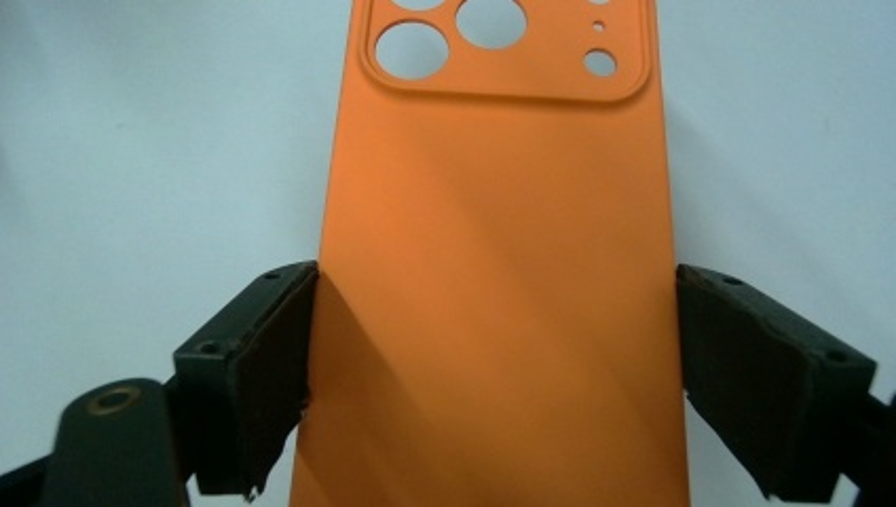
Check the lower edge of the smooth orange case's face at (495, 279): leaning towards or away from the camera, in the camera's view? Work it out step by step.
Normal (right, down, forward): [0.00, -0.21, -0.98]
Result: Towards
